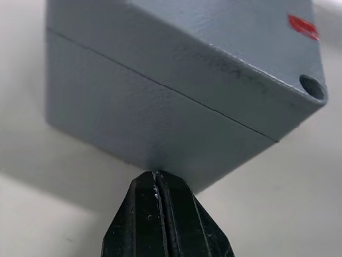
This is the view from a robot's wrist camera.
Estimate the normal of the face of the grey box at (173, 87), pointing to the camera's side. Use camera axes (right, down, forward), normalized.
[-0.14, 0.68, -0.72]
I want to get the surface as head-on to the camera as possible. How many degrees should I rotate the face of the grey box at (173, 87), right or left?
turn it 9 degrees right
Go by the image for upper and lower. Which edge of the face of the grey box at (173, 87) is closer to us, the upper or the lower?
upper
